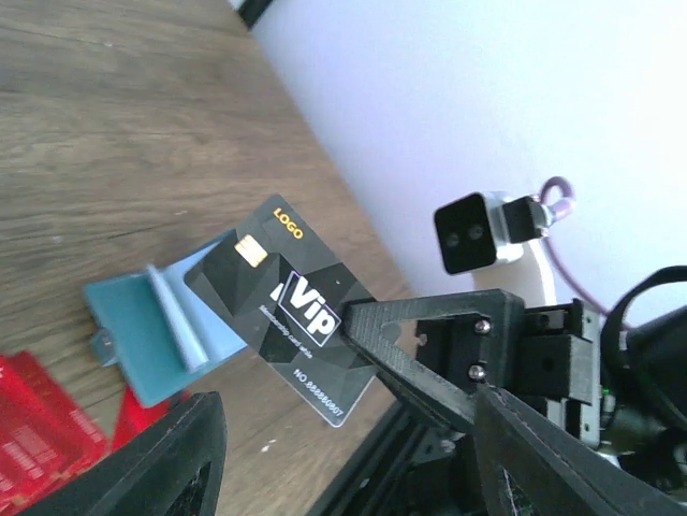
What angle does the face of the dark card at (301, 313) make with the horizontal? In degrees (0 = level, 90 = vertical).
29 degrees.
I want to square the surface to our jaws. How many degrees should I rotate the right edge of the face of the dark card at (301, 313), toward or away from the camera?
Turn it toward the camera by 28 degrees.
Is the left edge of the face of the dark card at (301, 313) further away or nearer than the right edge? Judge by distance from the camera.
Nearer.
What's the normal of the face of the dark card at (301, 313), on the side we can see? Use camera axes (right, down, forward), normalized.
(0.45, -0.18, -0.88)
